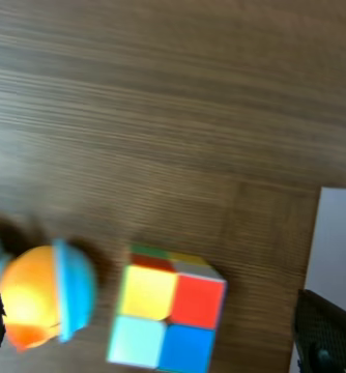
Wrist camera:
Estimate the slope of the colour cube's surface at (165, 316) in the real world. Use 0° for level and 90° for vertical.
0 deg
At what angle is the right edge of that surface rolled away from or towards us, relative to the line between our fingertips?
4 deg away
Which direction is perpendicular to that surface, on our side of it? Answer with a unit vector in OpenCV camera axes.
x=0.14, y=0.03, z=-0.99
